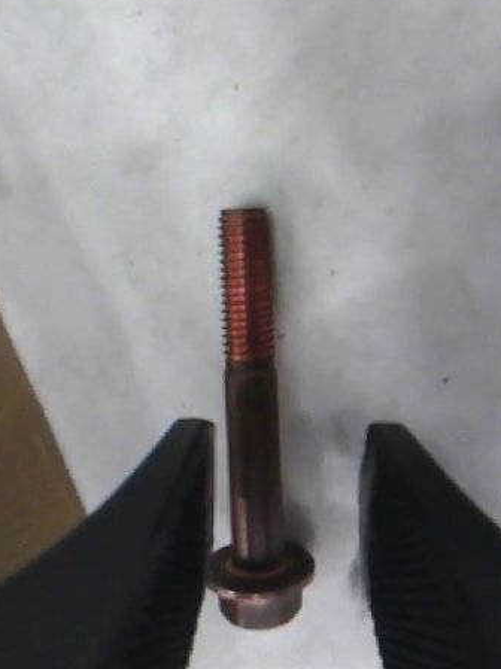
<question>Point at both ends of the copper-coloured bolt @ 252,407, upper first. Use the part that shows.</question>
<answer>243,208 and 261,628</answer>
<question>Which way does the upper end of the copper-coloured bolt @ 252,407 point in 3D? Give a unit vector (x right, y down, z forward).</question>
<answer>x=-0.04, y=-0.99, z=-0.15</answer>
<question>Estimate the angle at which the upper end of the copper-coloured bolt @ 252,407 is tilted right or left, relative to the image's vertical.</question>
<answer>Left by 2 deg</answer>
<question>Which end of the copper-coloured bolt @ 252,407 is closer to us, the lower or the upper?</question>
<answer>The upper end</answer>
